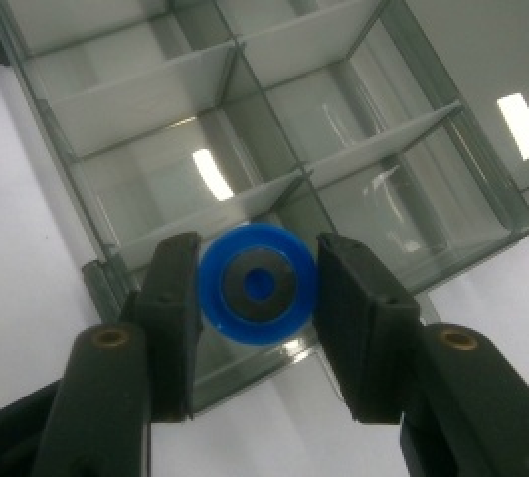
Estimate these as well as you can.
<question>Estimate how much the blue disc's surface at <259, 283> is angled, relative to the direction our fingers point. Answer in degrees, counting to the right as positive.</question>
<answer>-5</answer>
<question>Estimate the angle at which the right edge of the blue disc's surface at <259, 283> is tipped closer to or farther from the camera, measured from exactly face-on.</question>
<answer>1° farther</answer>
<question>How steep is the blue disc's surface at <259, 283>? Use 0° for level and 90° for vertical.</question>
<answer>16°</answer>
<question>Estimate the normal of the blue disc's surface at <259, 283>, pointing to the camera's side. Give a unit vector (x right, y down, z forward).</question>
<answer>x=0.04, y=-0.02, z=-1.00</answer>
